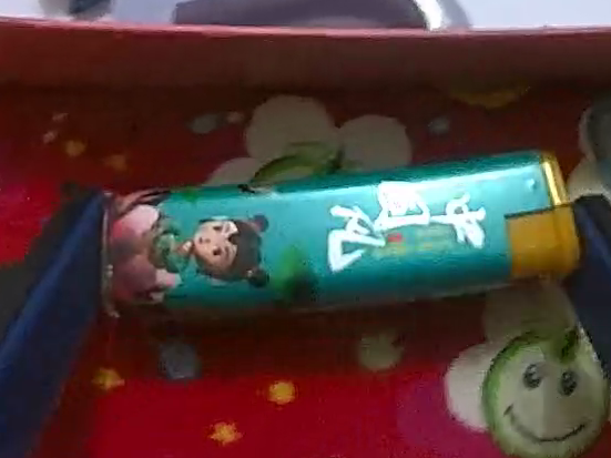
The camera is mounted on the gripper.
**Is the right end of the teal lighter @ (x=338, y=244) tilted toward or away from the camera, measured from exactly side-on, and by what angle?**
0 degrees

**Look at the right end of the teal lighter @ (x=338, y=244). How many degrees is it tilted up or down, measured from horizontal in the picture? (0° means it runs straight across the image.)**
up by 6 degrees

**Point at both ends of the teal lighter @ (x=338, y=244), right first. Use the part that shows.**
(x=575, y=210) and (x=99, y=259)

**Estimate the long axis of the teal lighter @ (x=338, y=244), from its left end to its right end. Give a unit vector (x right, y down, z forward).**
[0.99, -0.10, -0.04]

